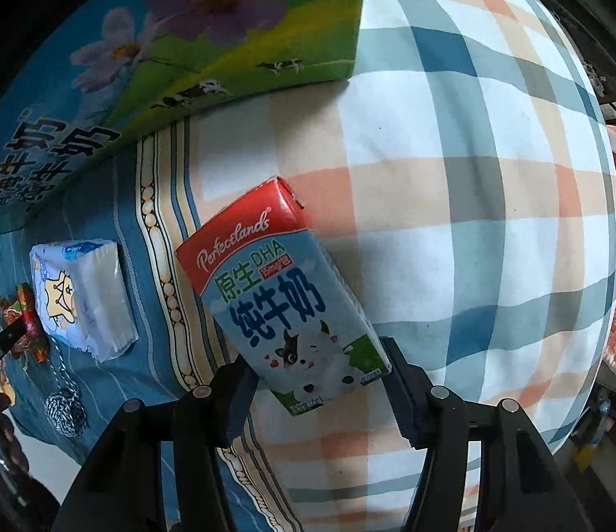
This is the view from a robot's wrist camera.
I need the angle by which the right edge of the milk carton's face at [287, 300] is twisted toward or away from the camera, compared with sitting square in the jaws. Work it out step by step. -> Normal (right, down, forward): (-0.07, 0.17, -0.98)
Line between the fingertips: (1.00, 0.00, -0.04)
Result: 2 degrees toward.
